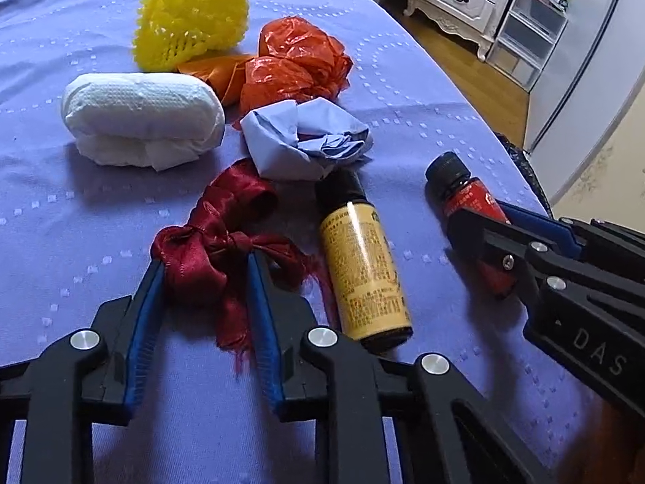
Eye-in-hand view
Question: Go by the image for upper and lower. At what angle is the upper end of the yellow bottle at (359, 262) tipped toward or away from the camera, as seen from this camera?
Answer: away from the camera by 27°

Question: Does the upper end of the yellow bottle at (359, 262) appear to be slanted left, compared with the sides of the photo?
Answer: yes

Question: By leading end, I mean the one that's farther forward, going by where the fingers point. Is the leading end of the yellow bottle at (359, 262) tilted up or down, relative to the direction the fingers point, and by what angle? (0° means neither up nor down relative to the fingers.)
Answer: up by 32°

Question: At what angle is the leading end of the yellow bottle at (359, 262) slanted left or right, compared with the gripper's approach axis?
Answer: left by 1°

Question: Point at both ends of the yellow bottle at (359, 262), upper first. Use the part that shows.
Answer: (332, 171) and (381, 355)

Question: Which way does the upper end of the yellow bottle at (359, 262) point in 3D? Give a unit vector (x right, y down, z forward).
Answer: (-0.21, -0.84, 0.49)

